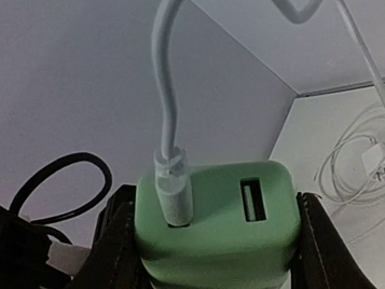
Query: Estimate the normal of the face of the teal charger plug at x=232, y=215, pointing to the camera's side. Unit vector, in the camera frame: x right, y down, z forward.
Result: (-0.06, -0.48, -0.88)
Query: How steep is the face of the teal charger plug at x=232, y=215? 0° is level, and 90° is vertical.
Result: 50°
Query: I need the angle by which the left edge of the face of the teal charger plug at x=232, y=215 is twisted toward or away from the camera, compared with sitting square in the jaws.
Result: 0°
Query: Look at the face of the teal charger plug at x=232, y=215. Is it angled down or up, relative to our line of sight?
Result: Up
